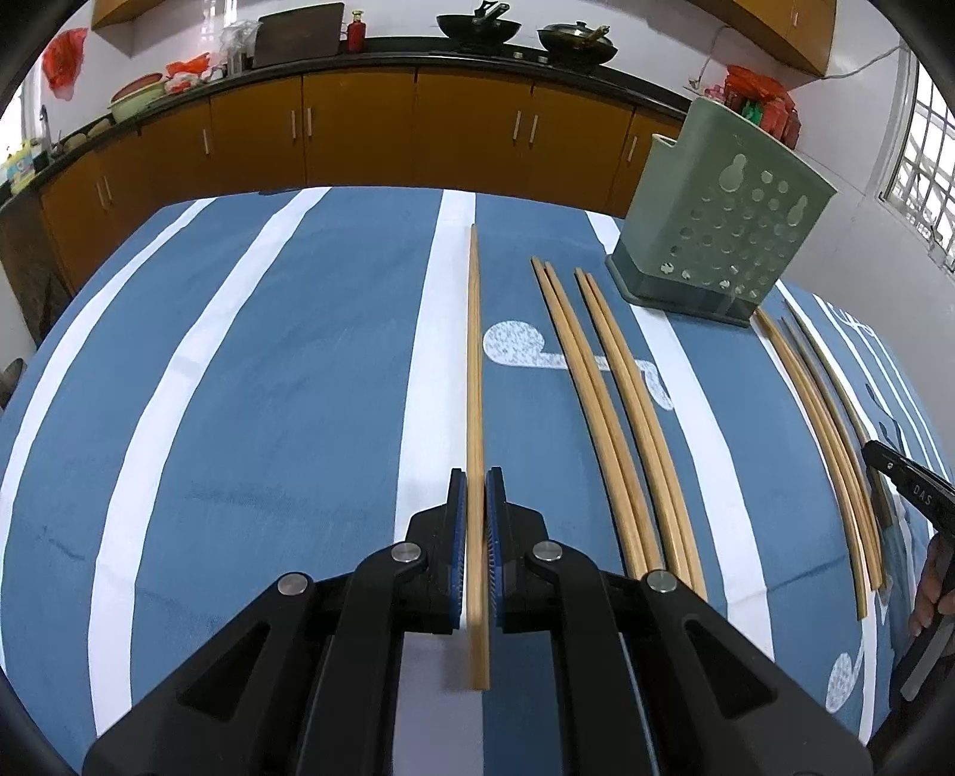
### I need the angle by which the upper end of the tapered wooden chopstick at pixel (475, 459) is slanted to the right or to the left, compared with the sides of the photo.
1° to the left

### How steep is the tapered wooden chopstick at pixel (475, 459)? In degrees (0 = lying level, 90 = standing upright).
0°

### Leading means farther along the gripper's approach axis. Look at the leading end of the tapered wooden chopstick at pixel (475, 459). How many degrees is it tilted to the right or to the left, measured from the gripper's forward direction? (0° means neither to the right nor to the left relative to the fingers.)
1° to the left

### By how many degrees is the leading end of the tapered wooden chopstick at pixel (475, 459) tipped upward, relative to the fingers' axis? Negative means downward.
36

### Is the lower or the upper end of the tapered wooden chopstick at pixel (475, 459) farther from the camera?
The upper end

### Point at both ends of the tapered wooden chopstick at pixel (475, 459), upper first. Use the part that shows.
(473, 225) and (478, 689)

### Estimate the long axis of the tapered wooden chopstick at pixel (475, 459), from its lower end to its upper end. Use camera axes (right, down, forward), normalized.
(-0.01, -0.78, 0.63)

